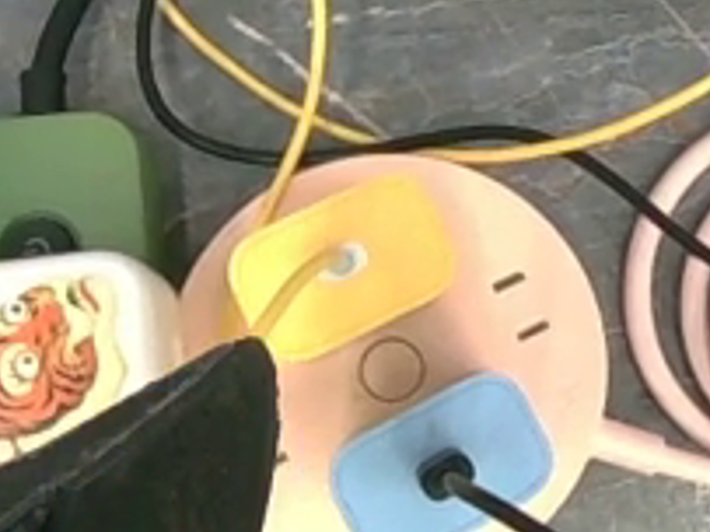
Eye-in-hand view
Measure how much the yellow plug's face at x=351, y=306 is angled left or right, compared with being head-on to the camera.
1 degree right

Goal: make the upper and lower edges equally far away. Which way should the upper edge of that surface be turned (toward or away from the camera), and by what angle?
turn it 2 degrees toward the camera

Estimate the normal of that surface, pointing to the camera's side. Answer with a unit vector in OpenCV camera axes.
(0.02, -0.06, -1.00)

